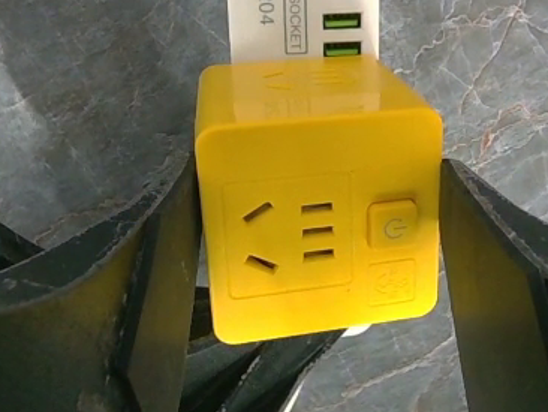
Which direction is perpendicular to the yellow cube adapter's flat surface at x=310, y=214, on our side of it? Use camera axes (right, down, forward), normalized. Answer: x=0.08, y=0.41, z=-0.91
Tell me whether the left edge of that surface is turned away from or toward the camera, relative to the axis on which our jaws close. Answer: toward
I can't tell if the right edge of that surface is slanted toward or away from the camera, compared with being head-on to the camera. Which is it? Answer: away
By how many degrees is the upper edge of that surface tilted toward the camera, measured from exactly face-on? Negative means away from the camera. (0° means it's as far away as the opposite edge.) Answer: 25
